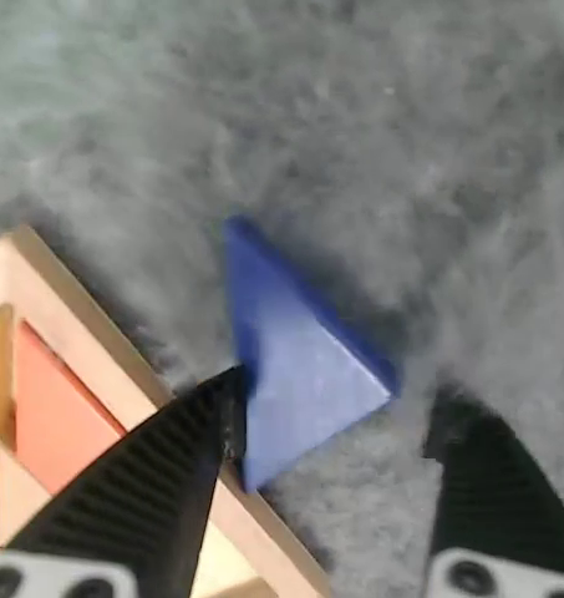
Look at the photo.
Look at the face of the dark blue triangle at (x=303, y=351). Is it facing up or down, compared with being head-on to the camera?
Down
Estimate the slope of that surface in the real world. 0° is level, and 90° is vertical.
14°
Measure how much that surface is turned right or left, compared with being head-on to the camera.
Left by 15°
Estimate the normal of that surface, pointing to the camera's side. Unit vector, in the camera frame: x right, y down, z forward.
x=-0.26, y=0.33, z=-0.91
